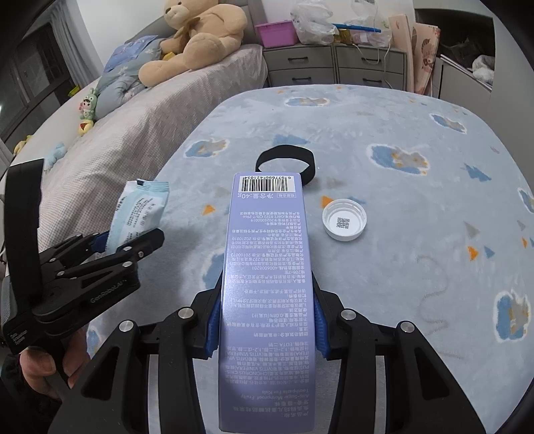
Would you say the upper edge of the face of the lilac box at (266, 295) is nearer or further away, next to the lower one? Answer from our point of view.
Further away
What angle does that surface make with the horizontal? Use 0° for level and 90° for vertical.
13 degrees
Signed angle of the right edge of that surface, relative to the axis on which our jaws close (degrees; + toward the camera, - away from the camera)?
1
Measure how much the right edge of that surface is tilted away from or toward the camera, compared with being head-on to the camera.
Toward the camera by 1 degree
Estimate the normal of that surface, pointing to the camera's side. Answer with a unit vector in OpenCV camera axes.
(-0.01, -0.53, -0.85)
